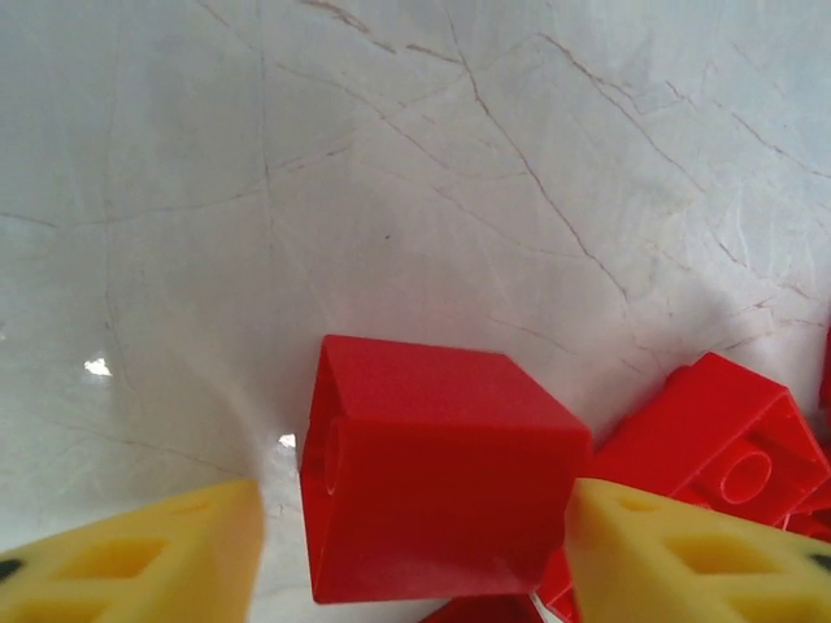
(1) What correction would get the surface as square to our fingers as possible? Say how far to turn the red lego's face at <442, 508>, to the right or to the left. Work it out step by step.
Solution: Normal (right, down, forward): [0.22, 0.30, -0.93]
Fingers: [-0.02, -0.44, 0.90]
Result: Turn it to the left by 12°
